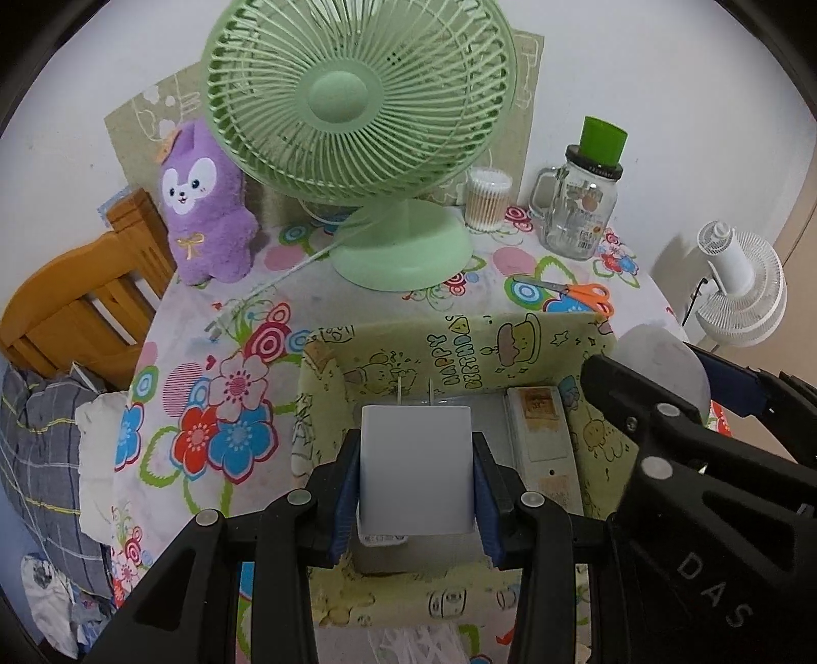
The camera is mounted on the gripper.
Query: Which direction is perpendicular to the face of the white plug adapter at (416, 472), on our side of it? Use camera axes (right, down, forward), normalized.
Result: [0.02, -0.53, -0.85]
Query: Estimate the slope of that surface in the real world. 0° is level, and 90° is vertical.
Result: 6°
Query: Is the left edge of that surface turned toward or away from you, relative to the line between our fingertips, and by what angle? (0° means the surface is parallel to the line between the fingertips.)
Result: toward me by 1°
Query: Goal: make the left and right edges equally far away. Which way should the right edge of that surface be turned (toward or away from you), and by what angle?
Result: turn it toward me by 2°
